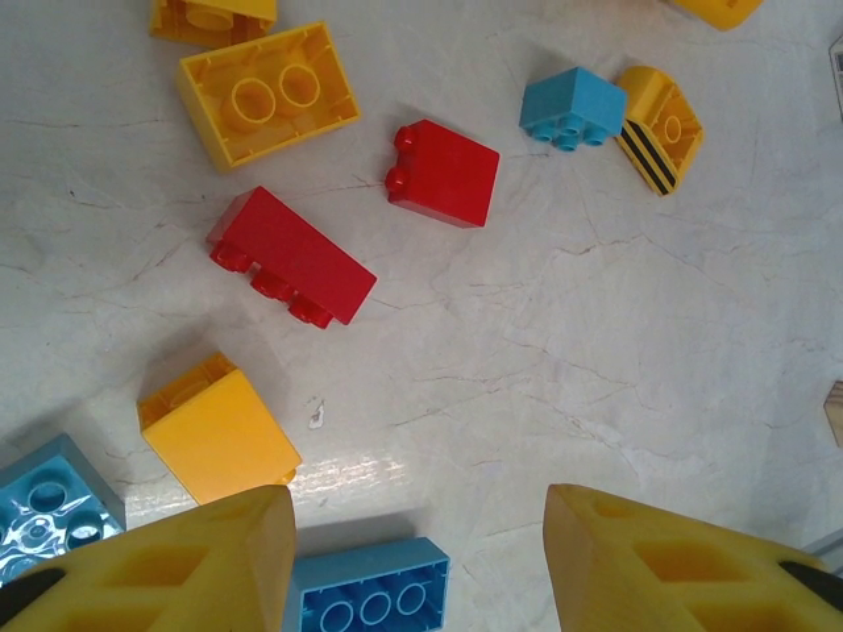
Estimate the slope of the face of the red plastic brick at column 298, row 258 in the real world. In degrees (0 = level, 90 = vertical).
0 degrees
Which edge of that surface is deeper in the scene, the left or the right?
the right edge
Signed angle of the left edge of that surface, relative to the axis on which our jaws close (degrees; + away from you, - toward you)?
-30
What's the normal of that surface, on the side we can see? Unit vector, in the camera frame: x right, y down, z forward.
x=0.51, y=0.11, z=-0.85
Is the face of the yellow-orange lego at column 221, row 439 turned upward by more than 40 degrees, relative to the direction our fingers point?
no
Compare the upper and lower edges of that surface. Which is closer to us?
the upper edge
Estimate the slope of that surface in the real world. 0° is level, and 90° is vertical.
1 degree
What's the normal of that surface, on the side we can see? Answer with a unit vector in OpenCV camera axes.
x=0.52, y=0.10, z=-0.85
